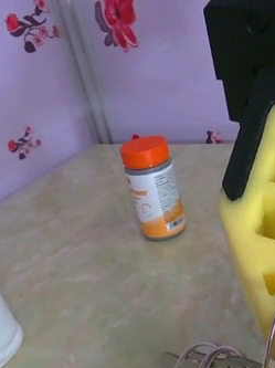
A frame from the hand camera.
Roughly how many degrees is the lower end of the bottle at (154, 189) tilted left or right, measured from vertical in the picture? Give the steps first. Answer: Ends: lower (168, 238); upper (139, 137)
Result: 16 deg right
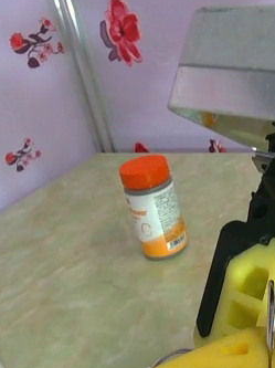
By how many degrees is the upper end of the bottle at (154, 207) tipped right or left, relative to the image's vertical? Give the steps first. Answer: Ends: upper (142, 156); lower (166, 258)
Result: 13 deg left
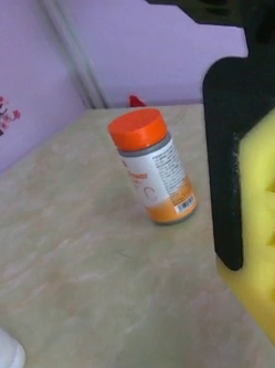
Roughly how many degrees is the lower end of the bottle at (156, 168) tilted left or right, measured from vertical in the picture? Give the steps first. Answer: Ends: lower (179, 221); upper (131, 112)
Result: 24 deg right
